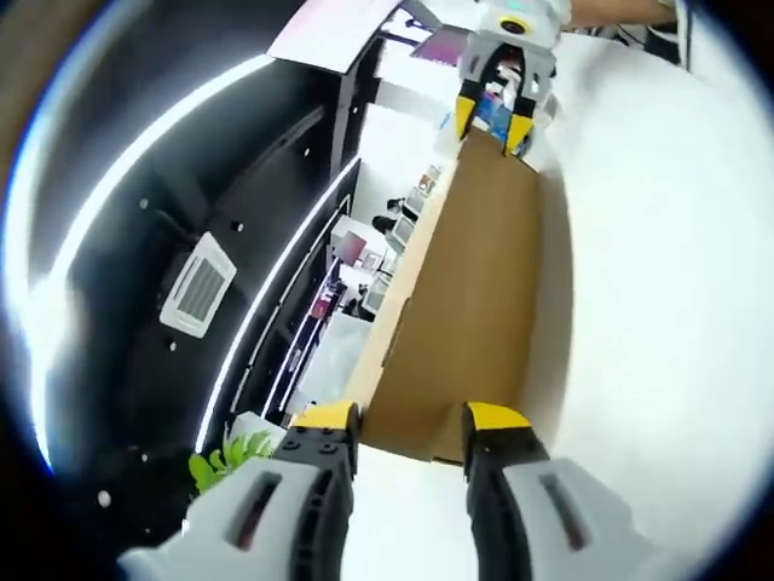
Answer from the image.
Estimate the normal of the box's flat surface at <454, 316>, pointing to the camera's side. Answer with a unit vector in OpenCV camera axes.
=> (0.31, -0.30, -0.90)
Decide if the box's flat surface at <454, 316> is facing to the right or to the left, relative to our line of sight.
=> Right
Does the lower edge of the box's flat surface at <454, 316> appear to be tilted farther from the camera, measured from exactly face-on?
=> Nope
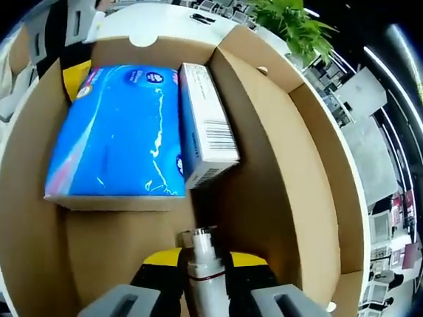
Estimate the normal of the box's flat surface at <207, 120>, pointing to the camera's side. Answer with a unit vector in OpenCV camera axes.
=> (0.33, -0.46, -0.82)
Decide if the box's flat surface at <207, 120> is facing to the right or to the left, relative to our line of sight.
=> Right
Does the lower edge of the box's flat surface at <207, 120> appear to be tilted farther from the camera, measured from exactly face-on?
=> Nope
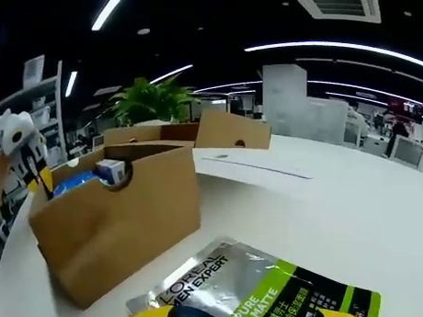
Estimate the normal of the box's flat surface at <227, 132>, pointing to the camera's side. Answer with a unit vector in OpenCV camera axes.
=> (0.73, 0.17, -0.66)
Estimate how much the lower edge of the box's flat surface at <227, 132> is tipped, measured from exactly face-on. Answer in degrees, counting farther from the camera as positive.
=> 10
